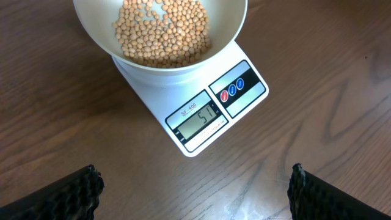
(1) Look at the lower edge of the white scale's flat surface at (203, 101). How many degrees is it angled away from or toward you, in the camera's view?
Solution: 7 deg toward me
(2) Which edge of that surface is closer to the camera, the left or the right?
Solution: the left edge
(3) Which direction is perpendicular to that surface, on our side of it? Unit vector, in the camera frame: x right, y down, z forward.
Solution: (0.19, -0.07, -0.98)
